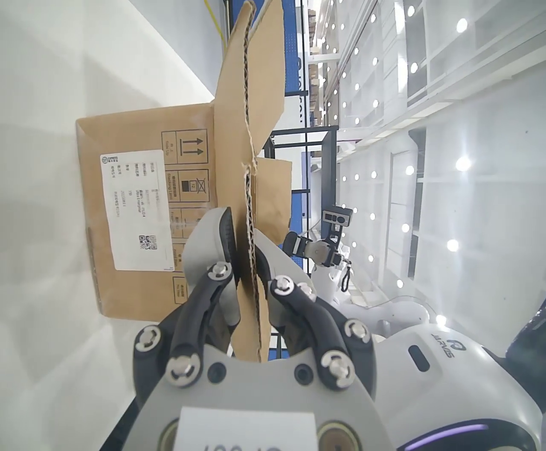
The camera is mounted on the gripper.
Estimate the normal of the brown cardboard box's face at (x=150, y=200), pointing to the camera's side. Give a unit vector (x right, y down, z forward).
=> (-0.03, 0.16, -0.99)
